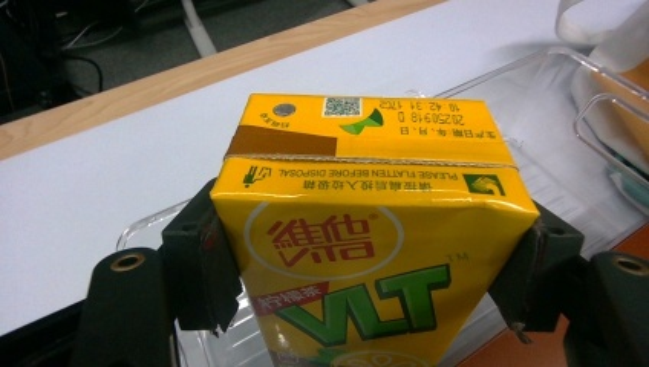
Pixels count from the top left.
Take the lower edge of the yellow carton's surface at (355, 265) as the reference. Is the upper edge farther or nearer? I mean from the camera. nearer
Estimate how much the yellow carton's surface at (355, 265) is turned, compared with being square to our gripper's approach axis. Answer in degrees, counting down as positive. 20
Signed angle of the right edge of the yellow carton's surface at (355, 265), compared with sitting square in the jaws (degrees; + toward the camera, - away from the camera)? 4
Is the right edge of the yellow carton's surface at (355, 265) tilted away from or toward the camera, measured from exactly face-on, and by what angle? 0°
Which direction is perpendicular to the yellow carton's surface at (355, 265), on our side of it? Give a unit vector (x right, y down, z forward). (-0.06, 0.61, -0.79)
